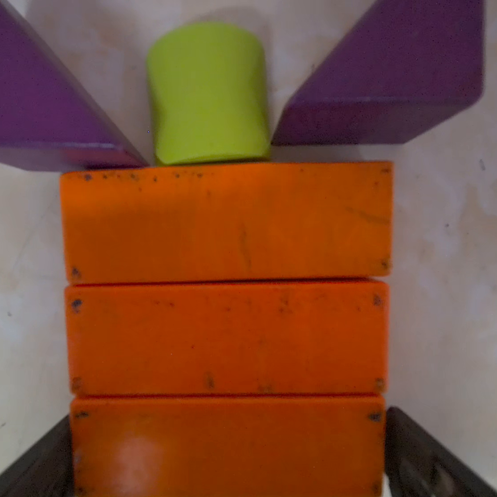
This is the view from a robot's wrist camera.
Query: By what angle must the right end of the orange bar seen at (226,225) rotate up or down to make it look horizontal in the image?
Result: Turn it 2 degrees down
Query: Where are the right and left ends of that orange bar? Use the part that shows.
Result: (391,219) and (62,230)
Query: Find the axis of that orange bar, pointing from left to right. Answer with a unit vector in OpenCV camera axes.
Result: (1.00, -0.03, 0.06)
